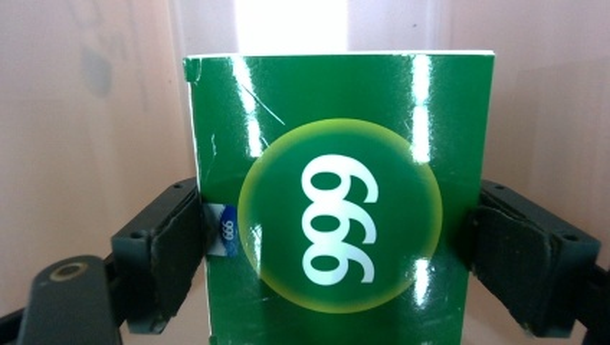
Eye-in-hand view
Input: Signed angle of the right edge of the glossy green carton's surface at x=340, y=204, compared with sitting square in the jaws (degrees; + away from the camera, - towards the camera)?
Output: -4
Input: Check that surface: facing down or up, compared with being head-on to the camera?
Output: down
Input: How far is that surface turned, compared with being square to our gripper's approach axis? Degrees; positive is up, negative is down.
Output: 6
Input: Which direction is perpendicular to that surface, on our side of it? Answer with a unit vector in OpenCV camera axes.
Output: (-0.05, 0.20, -0.98)
